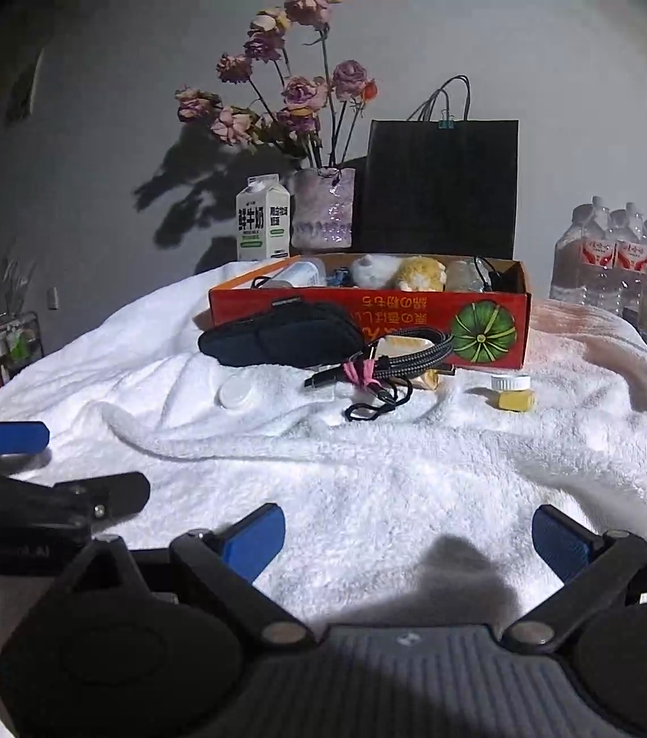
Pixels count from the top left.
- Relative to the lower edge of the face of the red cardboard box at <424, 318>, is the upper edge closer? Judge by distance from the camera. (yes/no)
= yes
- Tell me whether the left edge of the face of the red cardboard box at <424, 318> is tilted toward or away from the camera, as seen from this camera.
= away
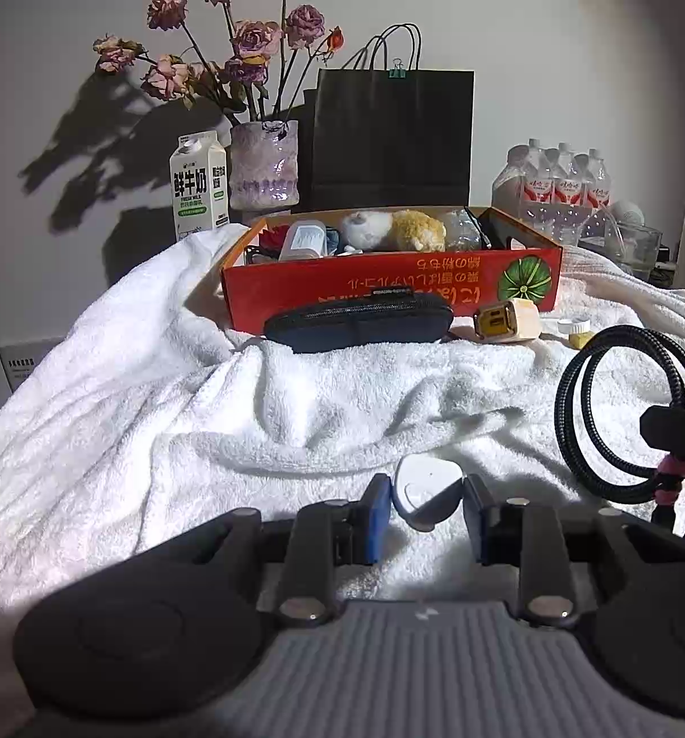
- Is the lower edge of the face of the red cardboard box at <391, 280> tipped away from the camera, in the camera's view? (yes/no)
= yes
